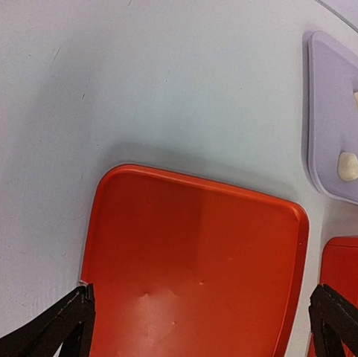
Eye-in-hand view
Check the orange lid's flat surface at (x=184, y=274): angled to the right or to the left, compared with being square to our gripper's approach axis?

right

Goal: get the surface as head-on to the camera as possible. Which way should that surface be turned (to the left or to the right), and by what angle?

turn it left by 18 deg

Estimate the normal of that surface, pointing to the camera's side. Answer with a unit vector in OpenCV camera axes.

x=0.28, y=-0.12, z=-0.95

